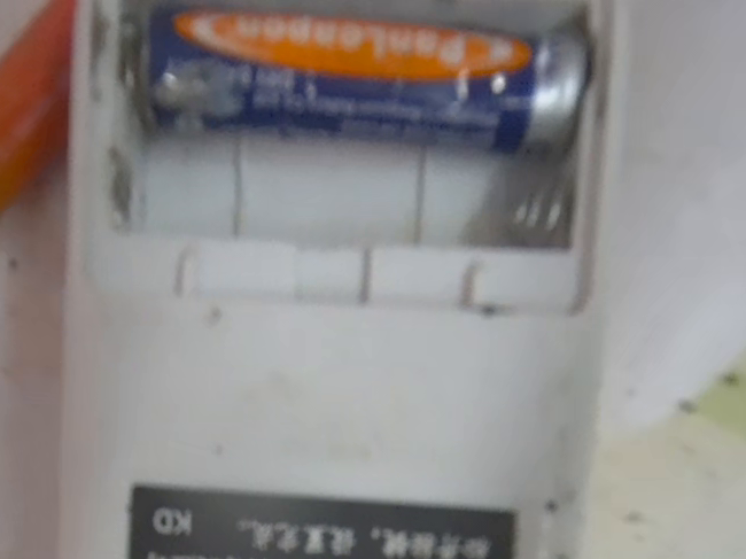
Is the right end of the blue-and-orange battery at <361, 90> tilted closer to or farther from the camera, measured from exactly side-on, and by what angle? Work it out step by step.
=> Ends: right <585, 103>; left <142, 77>
Axis, left to right (right, down, forward): (1.00, 0.08, 0.03)
Result: 0 degrees.
